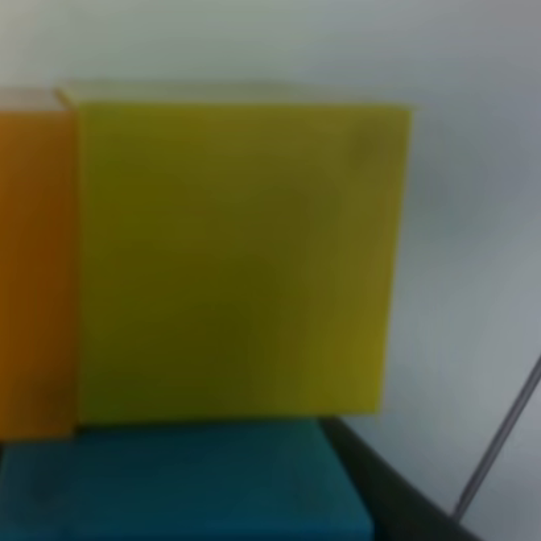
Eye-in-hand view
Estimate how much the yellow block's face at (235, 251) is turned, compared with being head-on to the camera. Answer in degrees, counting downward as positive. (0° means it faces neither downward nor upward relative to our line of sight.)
15
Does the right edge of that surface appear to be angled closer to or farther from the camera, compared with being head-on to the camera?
Farther.
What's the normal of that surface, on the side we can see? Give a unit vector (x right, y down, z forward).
x=0.34, y=0.27, z=-0.90
